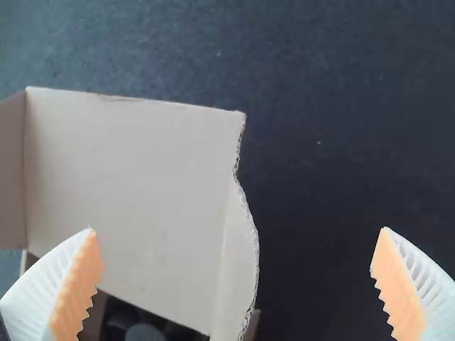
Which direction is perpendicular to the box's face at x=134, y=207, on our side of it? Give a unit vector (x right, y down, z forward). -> [-0.39, 0.17, -0.91]
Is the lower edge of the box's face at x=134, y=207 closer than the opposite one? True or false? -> false
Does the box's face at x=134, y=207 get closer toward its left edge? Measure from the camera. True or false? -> false
